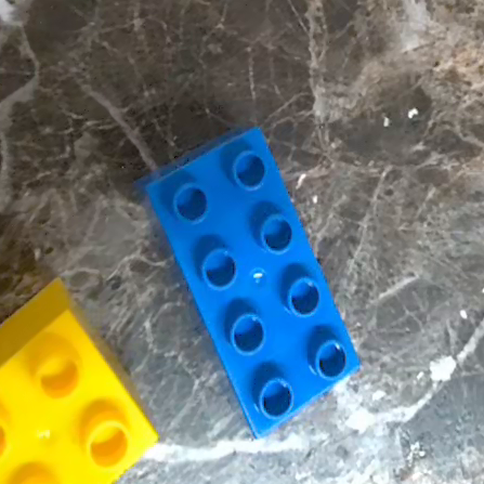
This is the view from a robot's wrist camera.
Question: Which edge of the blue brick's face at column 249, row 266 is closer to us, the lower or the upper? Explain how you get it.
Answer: Normal (right, down, forward): [0.27, 0.12, -0.96]
Result: The upper edge

